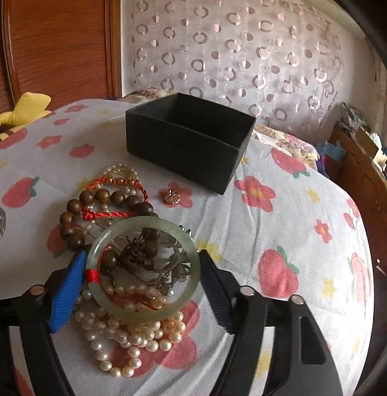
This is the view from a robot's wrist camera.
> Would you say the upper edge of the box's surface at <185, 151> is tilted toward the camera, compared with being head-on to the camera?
Yes
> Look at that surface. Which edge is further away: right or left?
The left edge
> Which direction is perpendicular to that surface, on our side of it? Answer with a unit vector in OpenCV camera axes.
(-0.43, 0.58, -0.69)
